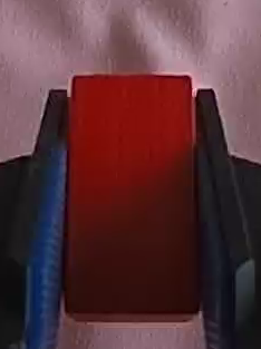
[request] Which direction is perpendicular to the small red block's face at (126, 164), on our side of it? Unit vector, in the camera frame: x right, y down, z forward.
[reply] (0.00, -0.28, -0.96)
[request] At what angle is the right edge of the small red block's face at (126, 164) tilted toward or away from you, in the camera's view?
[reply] toward me by 1°
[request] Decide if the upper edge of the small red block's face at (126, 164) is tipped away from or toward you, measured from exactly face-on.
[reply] away from me
